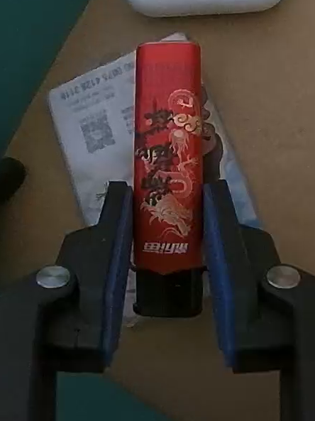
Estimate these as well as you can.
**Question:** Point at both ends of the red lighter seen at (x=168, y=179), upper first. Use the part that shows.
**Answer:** (x=172, y=41) and (x=164, y=316)

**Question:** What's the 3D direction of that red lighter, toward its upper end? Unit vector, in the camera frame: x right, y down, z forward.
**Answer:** (0.03, -1.00, -0.04)

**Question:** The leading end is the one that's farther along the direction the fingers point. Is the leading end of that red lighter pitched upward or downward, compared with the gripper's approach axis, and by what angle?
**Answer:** upward by 60 degrees

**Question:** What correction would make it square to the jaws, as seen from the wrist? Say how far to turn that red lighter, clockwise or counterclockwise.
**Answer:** turn it counterclockwise by 2 degrees

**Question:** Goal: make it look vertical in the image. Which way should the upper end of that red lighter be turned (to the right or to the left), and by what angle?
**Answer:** turn it to the left by 2 degrees

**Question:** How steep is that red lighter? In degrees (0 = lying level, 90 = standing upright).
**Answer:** 2 degrees

